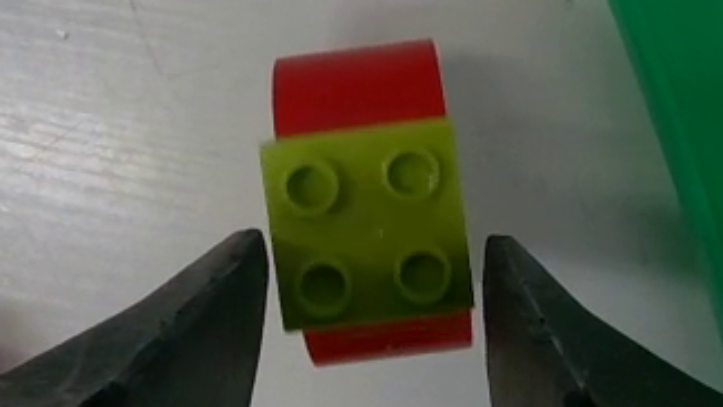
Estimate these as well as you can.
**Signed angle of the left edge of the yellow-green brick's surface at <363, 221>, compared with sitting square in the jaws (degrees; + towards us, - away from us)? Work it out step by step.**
Normal (right, down, forward): (-0.01, 0.20, -0.98)
Line between the fingertips: (1.00, 0.00, -0.06)
Result: 3

